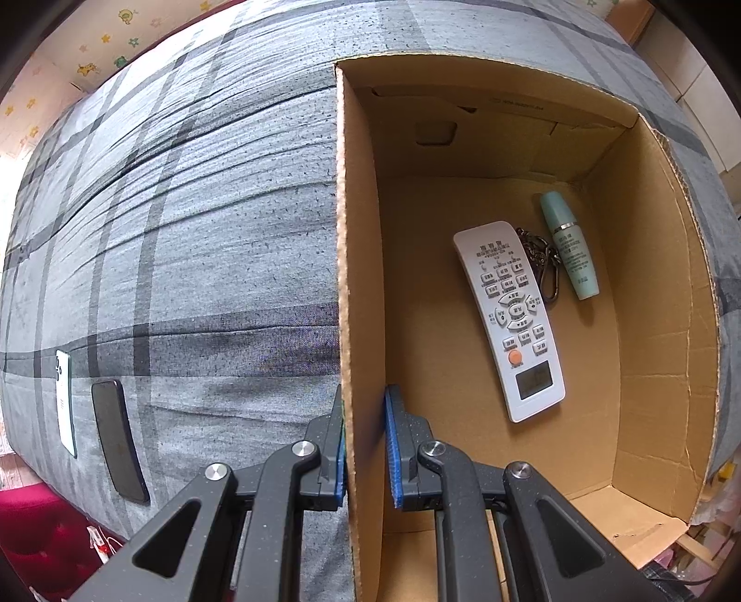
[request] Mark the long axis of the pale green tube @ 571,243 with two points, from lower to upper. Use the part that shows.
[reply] 590,297 and 547,192
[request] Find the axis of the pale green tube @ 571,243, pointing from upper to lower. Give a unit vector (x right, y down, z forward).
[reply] [0.27, 0.94, -0.19]
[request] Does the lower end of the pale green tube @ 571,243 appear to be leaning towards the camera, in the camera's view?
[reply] Yep
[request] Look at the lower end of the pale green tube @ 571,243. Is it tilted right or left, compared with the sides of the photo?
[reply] Right
